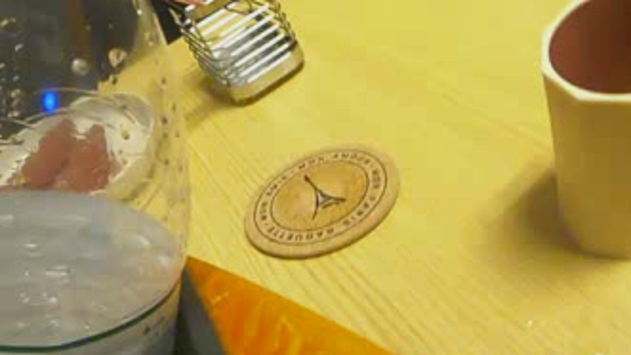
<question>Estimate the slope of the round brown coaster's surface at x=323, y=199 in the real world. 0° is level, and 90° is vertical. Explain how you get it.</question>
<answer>Normal (right, down, forward): [-0.29, -0.69, -0.66]
Up: [-0.29, -0.69, -0.66]
Result: 0°</answer>
